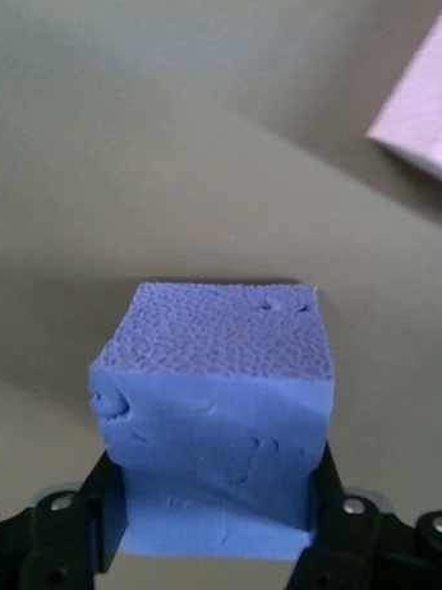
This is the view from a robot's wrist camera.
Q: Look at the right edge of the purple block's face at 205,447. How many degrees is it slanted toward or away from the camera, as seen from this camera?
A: 8° toward
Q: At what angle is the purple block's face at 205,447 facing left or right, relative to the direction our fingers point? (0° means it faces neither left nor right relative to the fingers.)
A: 2° left
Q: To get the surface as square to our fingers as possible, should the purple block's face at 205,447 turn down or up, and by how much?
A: Turn it 20° up
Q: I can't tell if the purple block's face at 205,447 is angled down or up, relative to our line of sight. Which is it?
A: Down
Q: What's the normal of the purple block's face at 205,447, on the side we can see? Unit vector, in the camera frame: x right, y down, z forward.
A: [-0.08, 0.43, -0.90]
